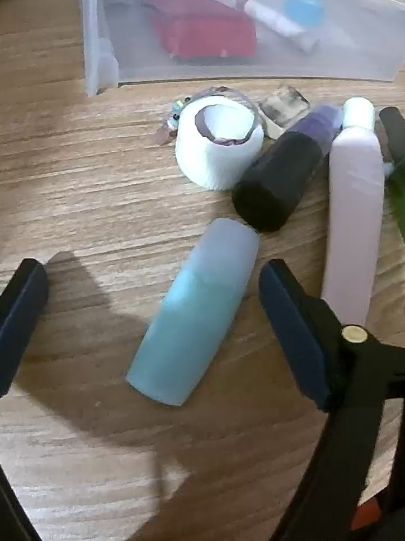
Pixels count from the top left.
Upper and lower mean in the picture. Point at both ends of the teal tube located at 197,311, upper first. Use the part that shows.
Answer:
240,220 and 150,399
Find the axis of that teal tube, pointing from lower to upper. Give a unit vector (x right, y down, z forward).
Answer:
x=0.41, y=-0.83, z=0.38
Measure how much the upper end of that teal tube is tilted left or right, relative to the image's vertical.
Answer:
right by 27 degrees
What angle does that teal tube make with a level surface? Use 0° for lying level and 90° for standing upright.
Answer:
2 degrees
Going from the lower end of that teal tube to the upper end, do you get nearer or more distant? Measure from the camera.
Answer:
more distant
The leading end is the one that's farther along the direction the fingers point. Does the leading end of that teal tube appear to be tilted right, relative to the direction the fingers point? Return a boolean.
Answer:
true
